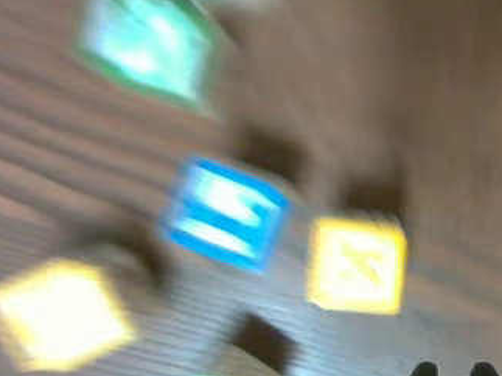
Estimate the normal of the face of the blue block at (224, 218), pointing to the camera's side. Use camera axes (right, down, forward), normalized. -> x=-0.21, y=0.04, z=-0.98
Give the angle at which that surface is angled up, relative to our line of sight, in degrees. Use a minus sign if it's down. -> -6
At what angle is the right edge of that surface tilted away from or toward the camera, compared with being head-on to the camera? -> 14° toward the camera
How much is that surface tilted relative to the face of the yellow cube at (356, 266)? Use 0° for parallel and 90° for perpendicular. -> 2°
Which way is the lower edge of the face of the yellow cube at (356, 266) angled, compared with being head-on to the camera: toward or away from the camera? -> away from the camera
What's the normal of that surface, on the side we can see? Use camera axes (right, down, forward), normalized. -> x=-0.22, y=0.08, z=-0.97
